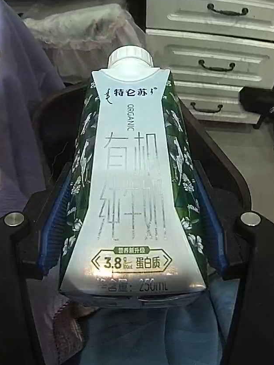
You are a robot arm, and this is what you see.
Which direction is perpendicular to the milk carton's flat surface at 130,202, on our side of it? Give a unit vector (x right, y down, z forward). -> x=-0.03, y=-0.49, z=-0.87
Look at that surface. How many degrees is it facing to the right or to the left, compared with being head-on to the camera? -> To the left by 3°.
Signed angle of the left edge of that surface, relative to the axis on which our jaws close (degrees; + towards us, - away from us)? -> -3
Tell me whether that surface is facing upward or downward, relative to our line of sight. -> Upward.
